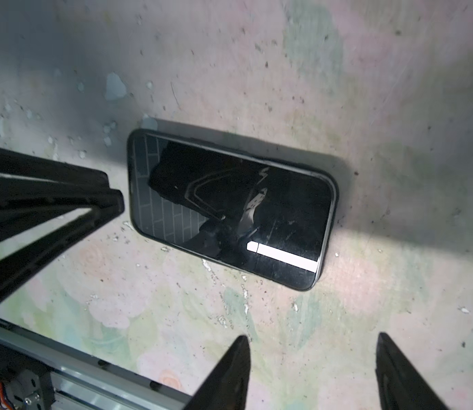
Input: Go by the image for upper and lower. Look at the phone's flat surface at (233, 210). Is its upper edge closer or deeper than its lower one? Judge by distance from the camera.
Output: closer
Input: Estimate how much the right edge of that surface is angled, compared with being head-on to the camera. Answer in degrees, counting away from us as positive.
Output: -31
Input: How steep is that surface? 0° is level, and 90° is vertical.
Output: 1°
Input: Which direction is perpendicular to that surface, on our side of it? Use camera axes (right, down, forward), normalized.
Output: x=-0.49, y=0.20, z=-0.85
